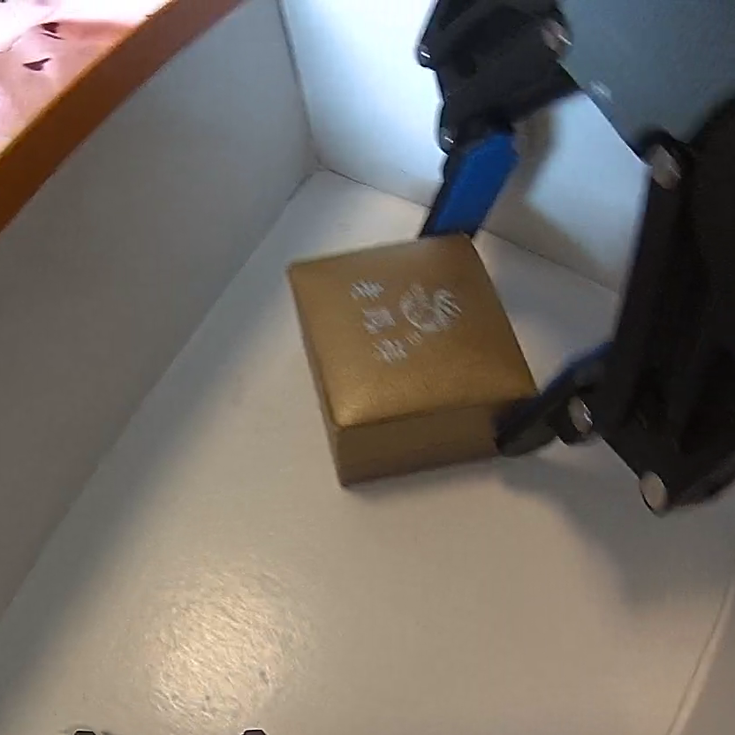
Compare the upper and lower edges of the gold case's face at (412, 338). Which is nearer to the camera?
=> the lower edge
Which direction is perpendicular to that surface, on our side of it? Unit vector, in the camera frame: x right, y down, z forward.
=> (-0.02, -0.51, -0.86)
